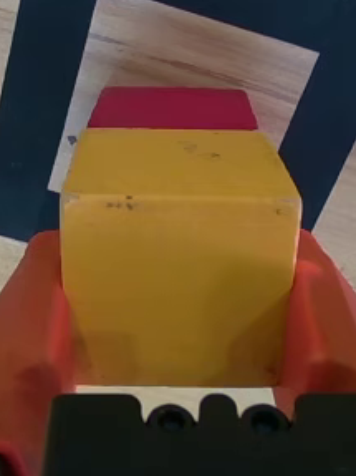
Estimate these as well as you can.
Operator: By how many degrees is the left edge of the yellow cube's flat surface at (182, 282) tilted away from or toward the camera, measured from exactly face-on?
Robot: toward by 3 degrees
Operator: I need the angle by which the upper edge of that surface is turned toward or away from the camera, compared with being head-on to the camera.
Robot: toward by 30 degrees
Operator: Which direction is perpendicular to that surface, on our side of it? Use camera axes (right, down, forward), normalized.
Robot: [0.04, 0.44, -0.90]
